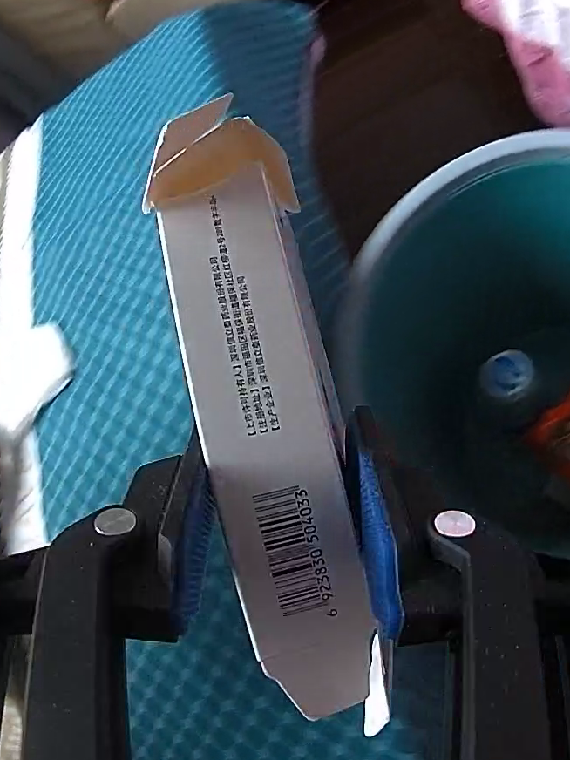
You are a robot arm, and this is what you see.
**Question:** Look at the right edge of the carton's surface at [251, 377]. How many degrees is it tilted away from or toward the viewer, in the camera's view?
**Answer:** toward the viewer by 3 deg

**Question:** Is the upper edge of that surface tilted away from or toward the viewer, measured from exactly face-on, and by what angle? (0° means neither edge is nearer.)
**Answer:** away from the viewer by 6 deg

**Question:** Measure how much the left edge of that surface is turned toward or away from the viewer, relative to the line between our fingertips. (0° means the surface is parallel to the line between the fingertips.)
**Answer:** 0 deg

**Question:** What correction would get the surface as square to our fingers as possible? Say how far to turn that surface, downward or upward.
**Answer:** turn it downward by 30 deg

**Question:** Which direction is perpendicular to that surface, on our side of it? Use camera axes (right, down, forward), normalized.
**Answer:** (0.00, -0.10, -0.99)

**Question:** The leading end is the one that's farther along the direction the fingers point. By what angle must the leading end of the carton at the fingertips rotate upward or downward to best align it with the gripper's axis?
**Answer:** turn it downward by 62 deg

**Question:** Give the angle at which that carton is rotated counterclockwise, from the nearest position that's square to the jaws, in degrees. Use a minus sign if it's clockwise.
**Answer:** 14

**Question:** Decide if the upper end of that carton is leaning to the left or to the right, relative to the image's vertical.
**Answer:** to the left

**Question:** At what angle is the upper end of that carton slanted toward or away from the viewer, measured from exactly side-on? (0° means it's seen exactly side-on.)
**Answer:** away from the viewer by 2 deg

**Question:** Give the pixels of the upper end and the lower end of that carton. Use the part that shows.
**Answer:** [202, 99] and [332, 714]

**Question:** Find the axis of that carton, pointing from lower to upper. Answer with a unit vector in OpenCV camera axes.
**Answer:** (-0.21, -0.98, 0.07)

